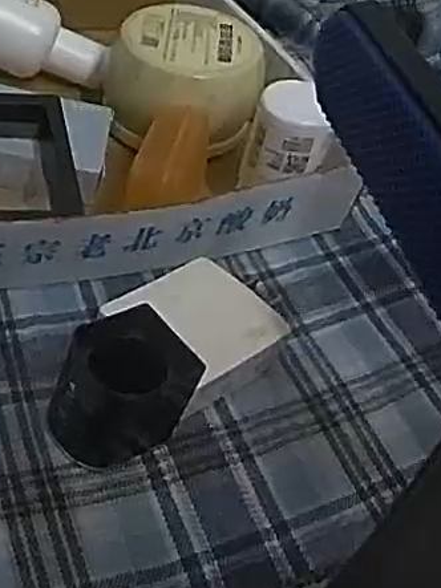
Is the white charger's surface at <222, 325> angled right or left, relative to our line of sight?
Right.
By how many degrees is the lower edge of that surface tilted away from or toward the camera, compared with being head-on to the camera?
40 degrees toward the camera.
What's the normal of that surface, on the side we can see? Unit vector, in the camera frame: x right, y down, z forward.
[0.30, -0.64, -0.71]
